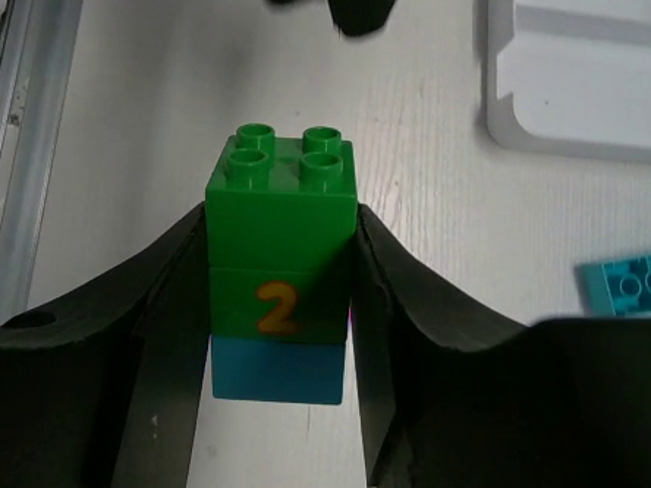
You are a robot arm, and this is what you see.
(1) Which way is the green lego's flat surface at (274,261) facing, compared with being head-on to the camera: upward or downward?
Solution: Downward
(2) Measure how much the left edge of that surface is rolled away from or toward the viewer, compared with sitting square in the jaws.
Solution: 3 degrees away from the viewer
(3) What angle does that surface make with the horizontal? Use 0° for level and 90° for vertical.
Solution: 38 degrees
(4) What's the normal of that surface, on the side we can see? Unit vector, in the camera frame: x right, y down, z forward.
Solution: x=-0.03, y=0.56, z=-0.83
